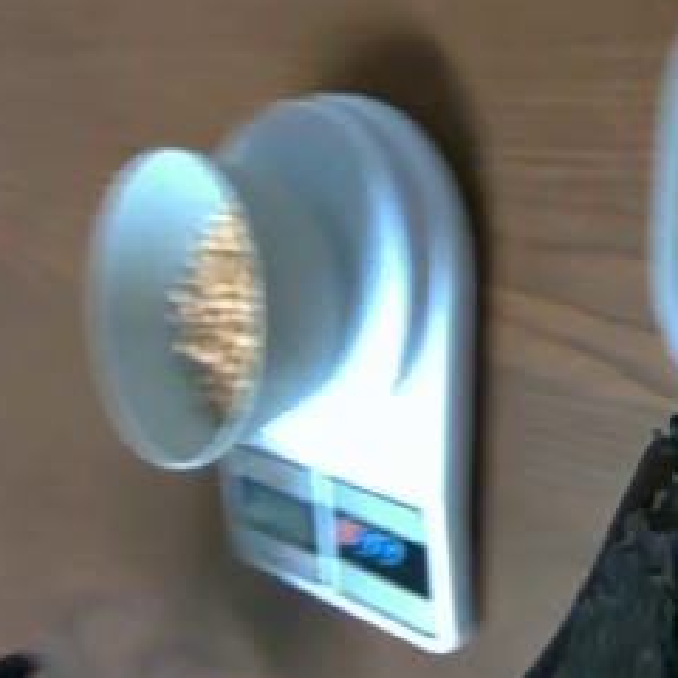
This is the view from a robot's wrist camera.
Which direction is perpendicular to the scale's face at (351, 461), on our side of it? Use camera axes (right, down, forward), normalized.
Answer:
[-0.80, 0.24, -0.54]
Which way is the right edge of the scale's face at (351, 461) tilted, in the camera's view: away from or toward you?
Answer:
toward me
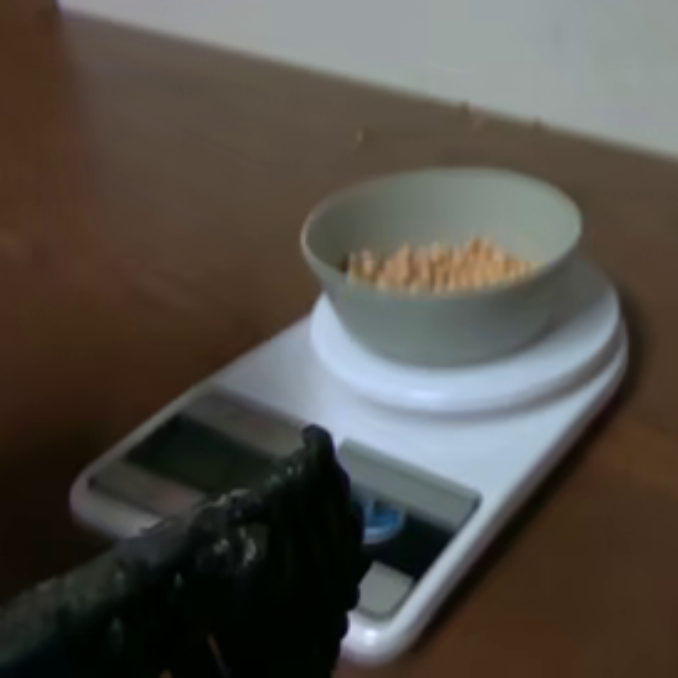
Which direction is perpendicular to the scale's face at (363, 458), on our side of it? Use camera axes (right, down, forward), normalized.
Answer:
[-0.22, -0.77, -0.59]
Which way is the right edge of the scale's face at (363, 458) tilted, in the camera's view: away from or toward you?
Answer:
toward me
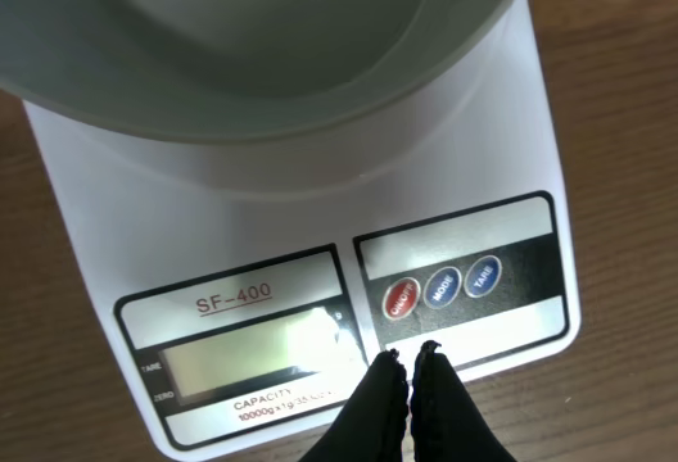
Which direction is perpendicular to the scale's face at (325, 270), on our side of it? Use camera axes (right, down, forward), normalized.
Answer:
[-0.01, 0.18, -0.98]
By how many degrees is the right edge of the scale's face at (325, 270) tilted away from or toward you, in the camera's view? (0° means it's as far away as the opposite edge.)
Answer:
toward me by 2°
